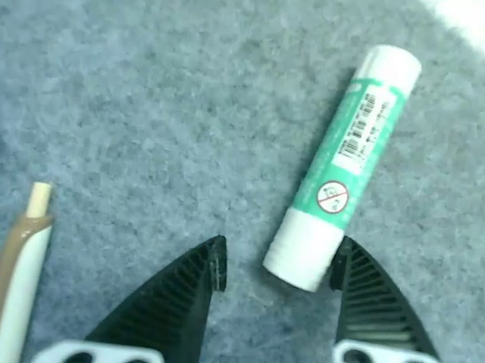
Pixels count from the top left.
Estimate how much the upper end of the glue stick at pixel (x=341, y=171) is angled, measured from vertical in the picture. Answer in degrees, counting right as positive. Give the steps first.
Ends: upper (x=400, y=48); lower (x=290, y=283)
Result: 25

